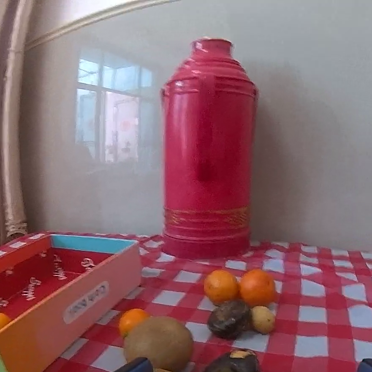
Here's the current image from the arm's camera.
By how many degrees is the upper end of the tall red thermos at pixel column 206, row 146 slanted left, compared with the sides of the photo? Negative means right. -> -2
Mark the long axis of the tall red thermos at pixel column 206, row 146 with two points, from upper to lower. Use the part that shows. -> column 213, row 37 and column 204, row 258
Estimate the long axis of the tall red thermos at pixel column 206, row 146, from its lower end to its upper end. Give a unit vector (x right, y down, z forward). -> [-0.01, -0.99, -0.14]
